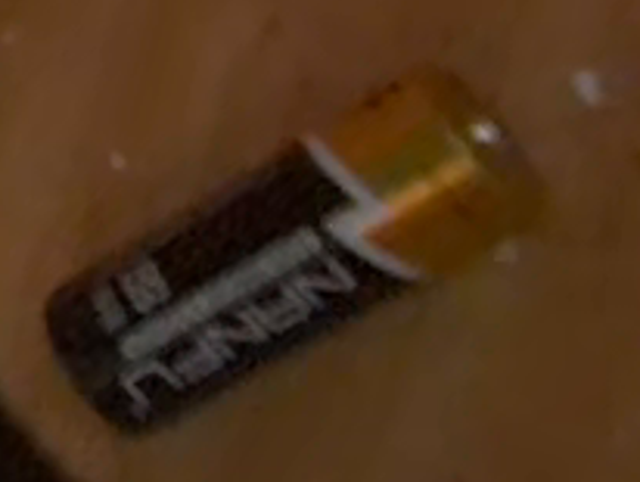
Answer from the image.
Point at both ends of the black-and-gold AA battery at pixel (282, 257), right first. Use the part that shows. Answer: (505, 129) and (69, 378)
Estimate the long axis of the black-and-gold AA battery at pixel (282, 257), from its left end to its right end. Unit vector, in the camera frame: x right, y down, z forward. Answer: x=0.78, y=-0.52, z=-0.35
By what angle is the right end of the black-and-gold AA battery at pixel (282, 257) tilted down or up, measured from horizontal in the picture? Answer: up by 30 degrees
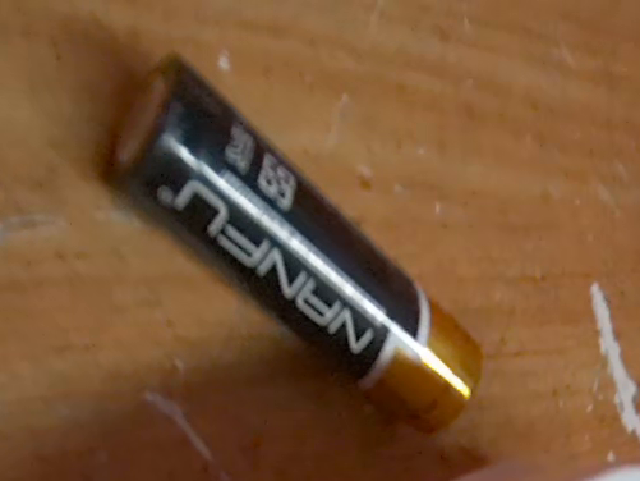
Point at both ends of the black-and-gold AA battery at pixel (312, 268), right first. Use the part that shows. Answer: (464, 407) and (133, 104)
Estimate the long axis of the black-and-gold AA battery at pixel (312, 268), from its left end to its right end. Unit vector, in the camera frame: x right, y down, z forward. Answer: x=0.73, y=0.57, z=0.38
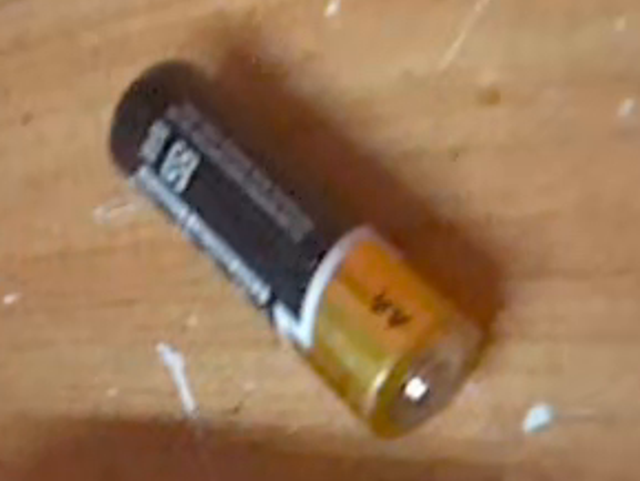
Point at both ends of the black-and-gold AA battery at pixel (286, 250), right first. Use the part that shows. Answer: (446, 403) and (123, 96)
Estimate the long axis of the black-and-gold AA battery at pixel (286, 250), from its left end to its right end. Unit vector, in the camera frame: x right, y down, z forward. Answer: x=0.64, y=0.54, z=-0.55
